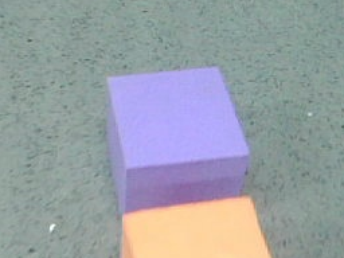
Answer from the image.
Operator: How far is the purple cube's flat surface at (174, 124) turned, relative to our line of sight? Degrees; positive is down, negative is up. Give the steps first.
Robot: Normal (right, down, forward): (0.06, -0.63, -0.77)
Result: -40
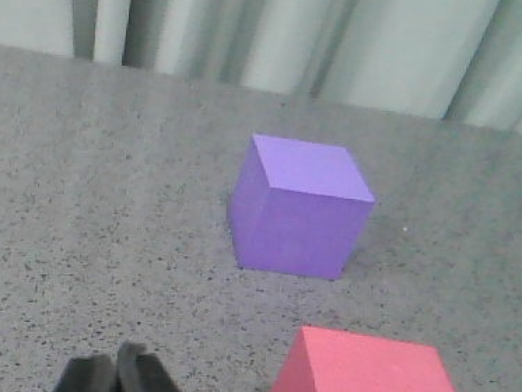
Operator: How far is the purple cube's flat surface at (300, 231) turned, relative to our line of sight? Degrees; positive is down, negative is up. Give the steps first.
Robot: Normal (right, down, forward): (0.16, 0.56, -0.81)
Result: 38
